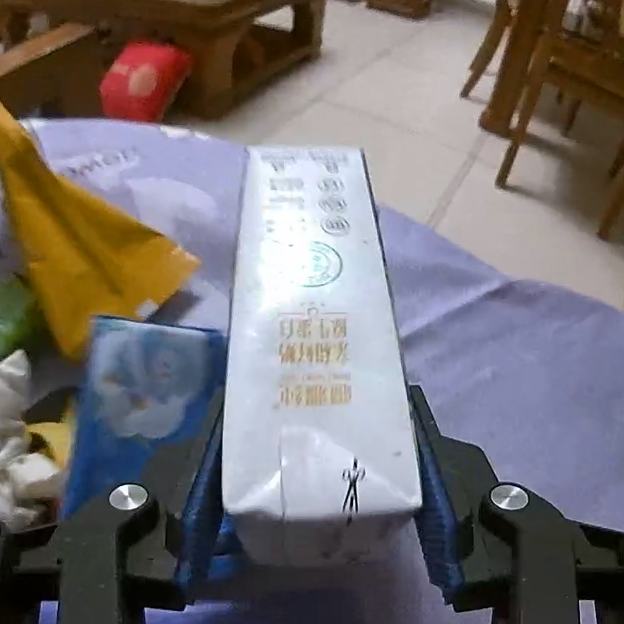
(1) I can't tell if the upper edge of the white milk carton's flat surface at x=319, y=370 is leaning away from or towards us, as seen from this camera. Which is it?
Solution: away from us
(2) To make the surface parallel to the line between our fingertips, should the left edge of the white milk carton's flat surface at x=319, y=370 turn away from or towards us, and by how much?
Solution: turn it away from us by 3 deg
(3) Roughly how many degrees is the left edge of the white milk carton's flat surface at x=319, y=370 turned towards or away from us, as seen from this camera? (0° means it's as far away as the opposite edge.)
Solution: towards us by 4 deg
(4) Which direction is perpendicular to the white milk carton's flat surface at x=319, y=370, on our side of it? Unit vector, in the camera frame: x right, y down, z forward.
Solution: [0.05, -0.61, -0.79]
